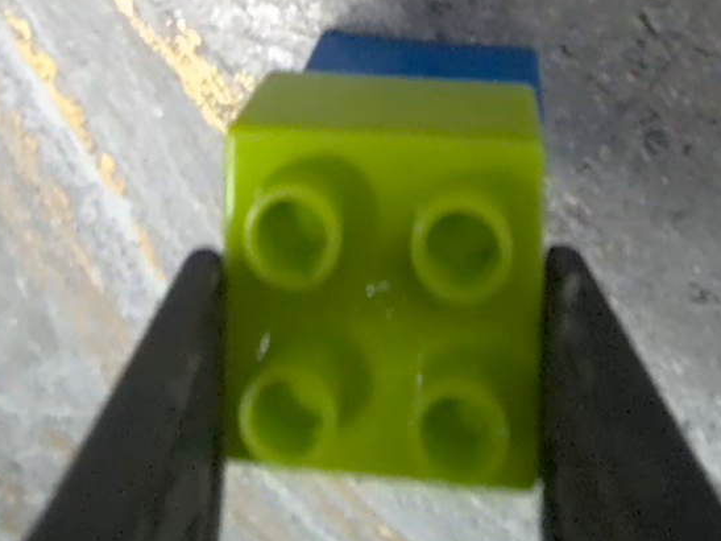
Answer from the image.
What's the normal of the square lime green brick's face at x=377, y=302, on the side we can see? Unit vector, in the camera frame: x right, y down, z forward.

[-0.12, 0.37, -0.92]

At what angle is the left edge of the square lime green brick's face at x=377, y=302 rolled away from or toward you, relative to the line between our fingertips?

Away by 5 deg.

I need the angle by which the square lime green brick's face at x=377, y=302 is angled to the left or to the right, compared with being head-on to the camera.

Left by 6 deg.

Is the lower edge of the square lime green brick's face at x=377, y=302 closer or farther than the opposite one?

Farther.

